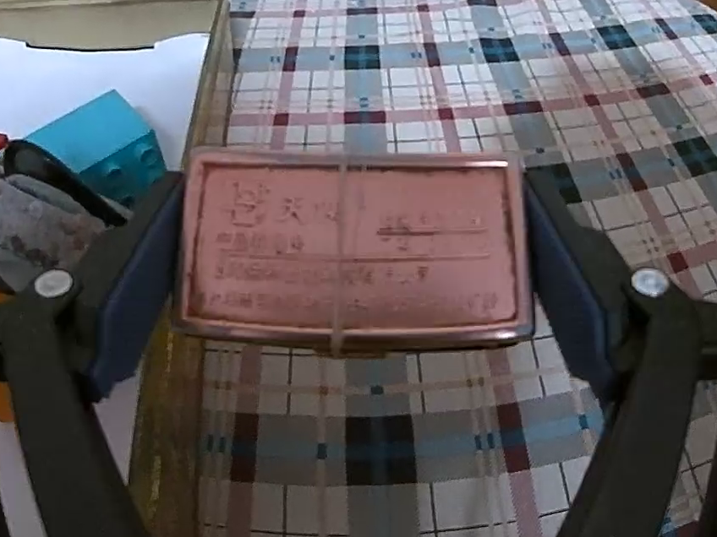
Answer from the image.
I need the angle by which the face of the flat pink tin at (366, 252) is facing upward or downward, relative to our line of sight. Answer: 15 degrees up
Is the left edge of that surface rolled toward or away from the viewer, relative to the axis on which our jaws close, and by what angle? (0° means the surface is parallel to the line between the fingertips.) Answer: 2 degrees away
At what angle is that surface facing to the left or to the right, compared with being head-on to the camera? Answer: 0 degrees
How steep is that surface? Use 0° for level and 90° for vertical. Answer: 19 degrees
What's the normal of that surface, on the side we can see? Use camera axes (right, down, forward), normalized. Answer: (-0.01, -0.22, -0.97)
